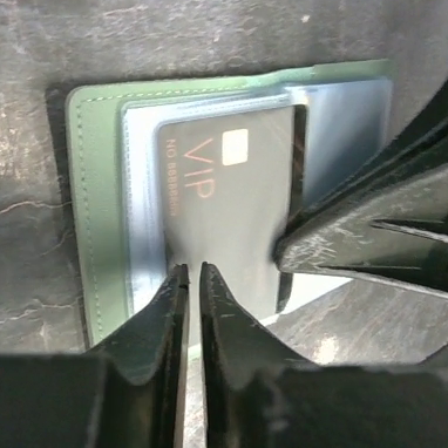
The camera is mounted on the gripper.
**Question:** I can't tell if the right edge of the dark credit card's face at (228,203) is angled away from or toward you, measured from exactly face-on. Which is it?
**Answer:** Away from me.

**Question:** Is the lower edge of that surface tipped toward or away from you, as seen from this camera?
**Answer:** Away from me.

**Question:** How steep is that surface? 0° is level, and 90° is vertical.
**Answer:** 6 degrees.

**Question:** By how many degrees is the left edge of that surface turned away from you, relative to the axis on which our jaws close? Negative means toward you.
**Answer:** -32

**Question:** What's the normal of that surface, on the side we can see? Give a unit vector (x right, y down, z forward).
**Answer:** x=0.57, y=0.29, z=-0.77

